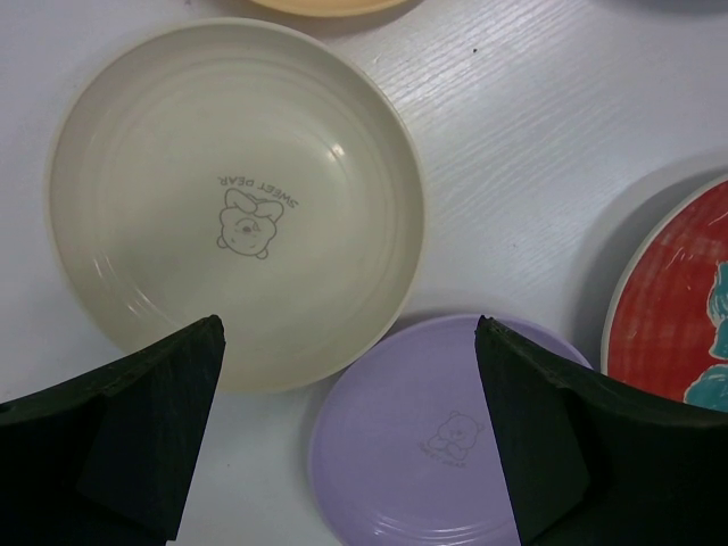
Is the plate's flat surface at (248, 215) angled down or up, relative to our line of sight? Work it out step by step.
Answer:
Normal (right, down, forward): [0.10, 0.26, -0.96]
Result: Down
